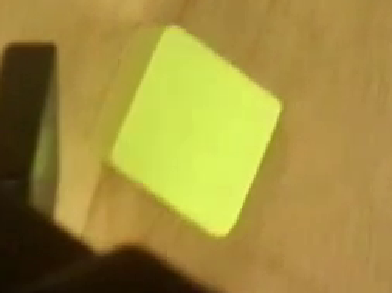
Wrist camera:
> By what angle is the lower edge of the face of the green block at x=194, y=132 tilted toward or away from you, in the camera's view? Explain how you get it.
Normal (right, down, forward): [0.21, 0.09, -0.97]
Result: 5° away
